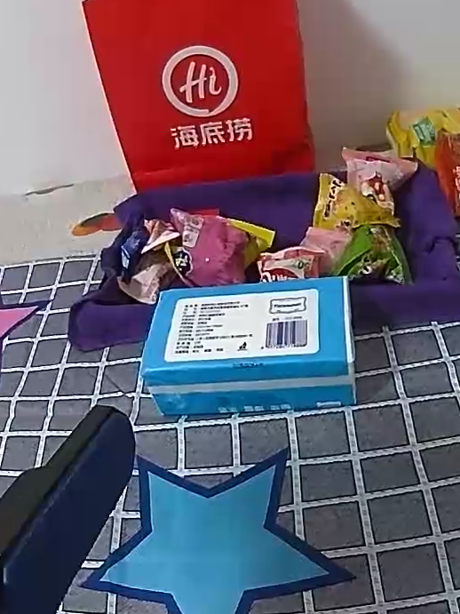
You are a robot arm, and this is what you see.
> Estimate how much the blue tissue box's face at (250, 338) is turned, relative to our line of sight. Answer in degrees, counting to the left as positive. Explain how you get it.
Normal (right, down, forward): [-0.22, -0.68, -0.71]
Result: 15
